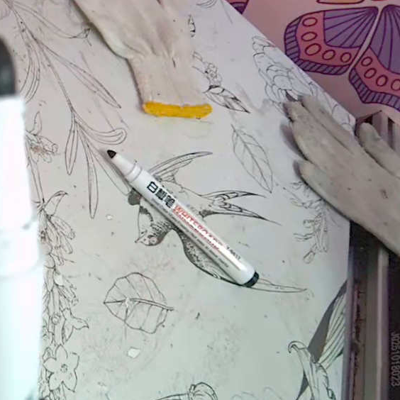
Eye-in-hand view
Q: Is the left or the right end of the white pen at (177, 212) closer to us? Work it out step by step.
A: Ends: right (255, 283); left (108, 150)
Axis, left to right (right, down, forward): x=0.70, y=0.64, z=0.33
Result: the left end
